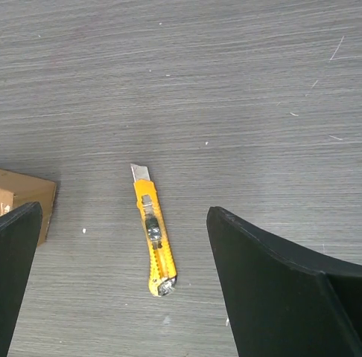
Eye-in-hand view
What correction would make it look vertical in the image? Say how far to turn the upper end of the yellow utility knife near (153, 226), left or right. Turn it 13° right
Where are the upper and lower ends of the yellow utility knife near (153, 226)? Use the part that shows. (138, 162) and (170, 294)
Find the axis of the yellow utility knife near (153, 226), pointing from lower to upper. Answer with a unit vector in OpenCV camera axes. [-0.24, -0.97, 0.05]
